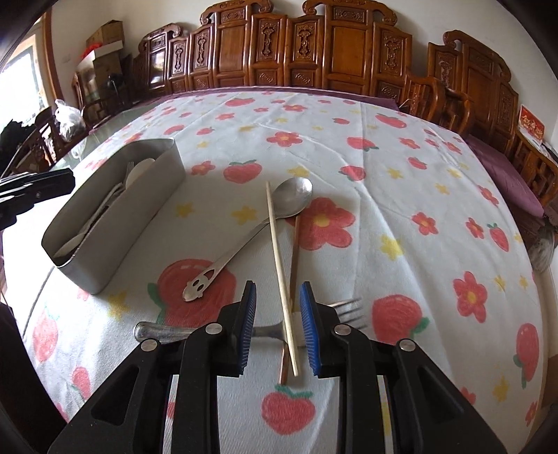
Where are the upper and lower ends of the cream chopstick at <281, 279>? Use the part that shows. <266, 181> and <296, 376>
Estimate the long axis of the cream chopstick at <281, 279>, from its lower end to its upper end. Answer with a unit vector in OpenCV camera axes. (-0.13, -0.75, 0.65)
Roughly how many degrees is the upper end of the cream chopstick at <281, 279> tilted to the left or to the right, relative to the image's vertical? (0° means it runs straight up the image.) 9 degrees to the left
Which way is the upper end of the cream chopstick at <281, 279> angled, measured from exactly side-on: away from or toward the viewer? away from the viewer
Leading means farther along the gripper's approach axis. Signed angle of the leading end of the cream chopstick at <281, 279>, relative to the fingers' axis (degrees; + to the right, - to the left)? -9
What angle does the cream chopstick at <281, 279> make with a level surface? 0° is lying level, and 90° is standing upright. 0 degrees
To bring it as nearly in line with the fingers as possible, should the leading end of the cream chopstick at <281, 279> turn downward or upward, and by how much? turn it 37 degrees downward
